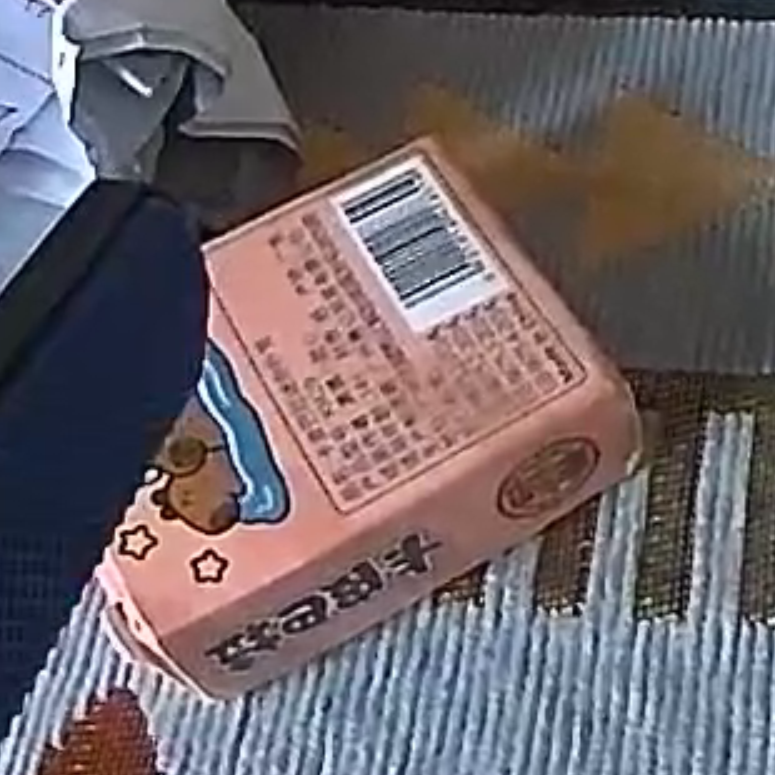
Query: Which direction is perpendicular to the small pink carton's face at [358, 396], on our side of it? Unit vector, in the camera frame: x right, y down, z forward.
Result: (-0.20, -0.46, -0.86)
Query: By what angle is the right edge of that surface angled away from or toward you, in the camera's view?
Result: 14 degrees toward me
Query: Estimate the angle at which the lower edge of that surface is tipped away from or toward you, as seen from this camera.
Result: 28 degrees toward me
